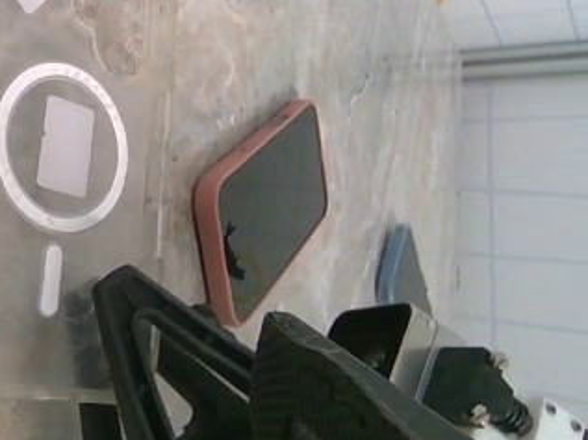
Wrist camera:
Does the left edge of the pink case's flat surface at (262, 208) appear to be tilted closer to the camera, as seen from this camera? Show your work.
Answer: Normal (right, down, forward): x=0.94, y=0.03, z=-0.33
Result: Yes.
